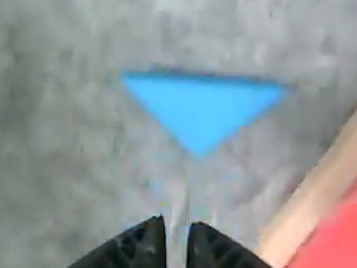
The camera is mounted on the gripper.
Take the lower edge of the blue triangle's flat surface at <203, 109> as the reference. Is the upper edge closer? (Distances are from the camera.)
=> Yes.
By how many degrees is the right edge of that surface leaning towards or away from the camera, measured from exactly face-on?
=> 1 degree towards the camera.
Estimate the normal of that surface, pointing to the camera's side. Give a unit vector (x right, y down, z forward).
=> (-0.06, 0.37, -0.93)
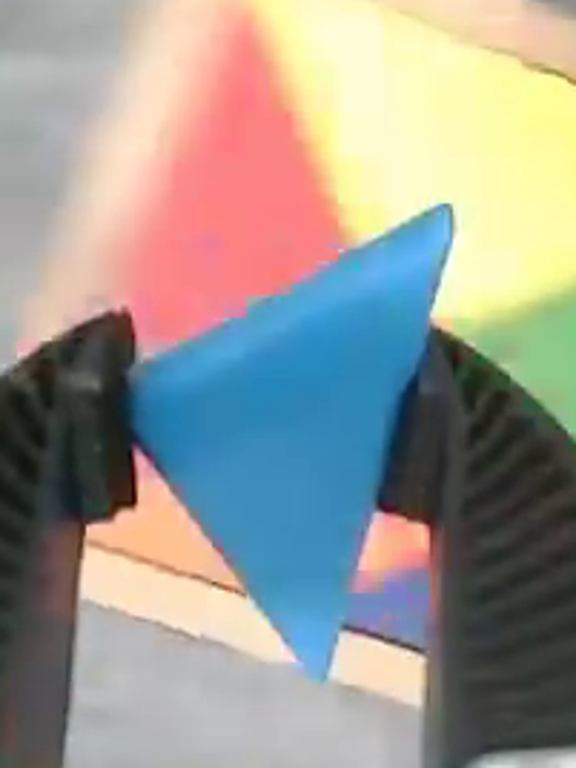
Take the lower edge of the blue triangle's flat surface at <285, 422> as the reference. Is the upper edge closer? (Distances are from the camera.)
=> Yes.
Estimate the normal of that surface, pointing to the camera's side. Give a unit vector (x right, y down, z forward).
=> (0.09, 0.42, -0.90)
